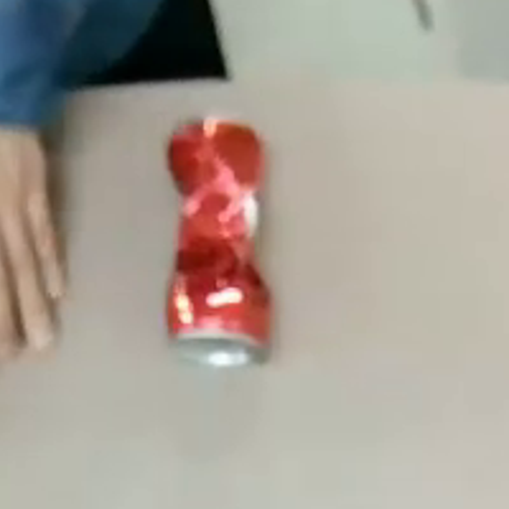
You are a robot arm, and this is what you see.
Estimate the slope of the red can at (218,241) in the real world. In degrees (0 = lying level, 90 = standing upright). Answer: 1 deg
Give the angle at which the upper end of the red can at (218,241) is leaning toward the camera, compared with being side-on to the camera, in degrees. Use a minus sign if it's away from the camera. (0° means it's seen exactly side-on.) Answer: -25
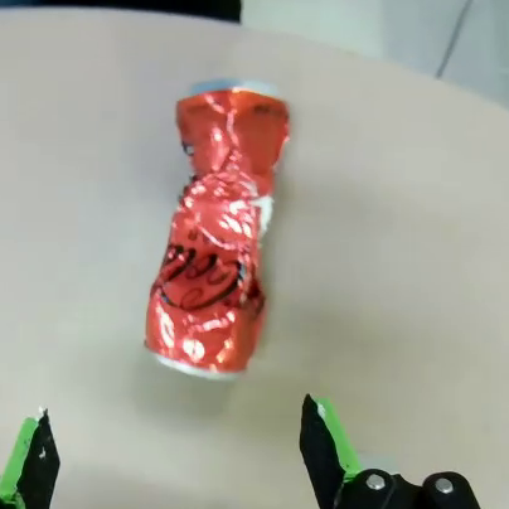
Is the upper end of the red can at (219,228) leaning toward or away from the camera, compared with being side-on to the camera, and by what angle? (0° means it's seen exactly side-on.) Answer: Away from the camera by 5 deg
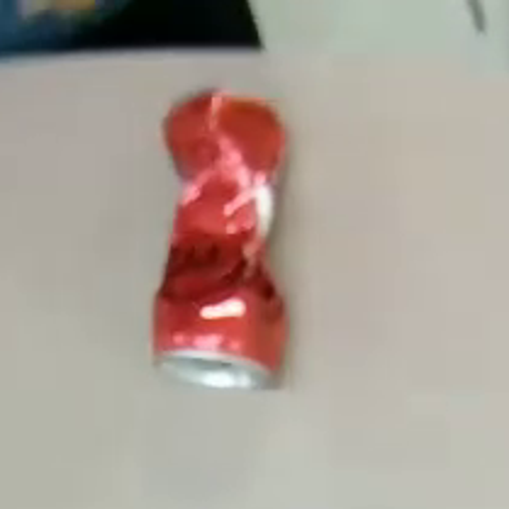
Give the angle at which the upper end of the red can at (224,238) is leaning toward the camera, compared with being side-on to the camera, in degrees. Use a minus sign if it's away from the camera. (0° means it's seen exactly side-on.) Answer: -25
